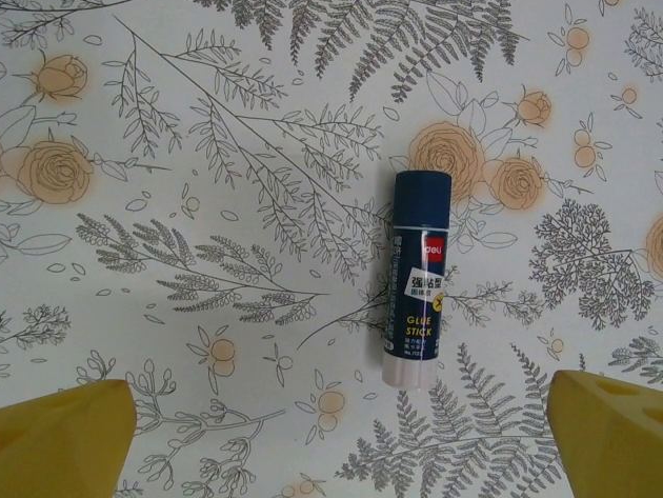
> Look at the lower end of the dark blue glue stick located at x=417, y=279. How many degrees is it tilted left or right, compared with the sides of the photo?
left by 3 degrees
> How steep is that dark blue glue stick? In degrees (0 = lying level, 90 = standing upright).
0 degrees
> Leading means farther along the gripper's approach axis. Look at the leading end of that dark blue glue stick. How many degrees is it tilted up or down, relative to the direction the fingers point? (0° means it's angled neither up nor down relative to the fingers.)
up by 67 degrees
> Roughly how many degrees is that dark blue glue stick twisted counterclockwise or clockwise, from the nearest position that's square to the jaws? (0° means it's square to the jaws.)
clockwise by 4 degrees
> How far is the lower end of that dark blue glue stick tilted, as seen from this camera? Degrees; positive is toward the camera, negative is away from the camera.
-7
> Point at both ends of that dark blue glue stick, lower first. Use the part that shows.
x=410, y=390 and x=423, y=171
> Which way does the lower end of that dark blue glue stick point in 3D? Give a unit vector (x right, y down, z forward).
(-0.05, 1.00, 0.05)
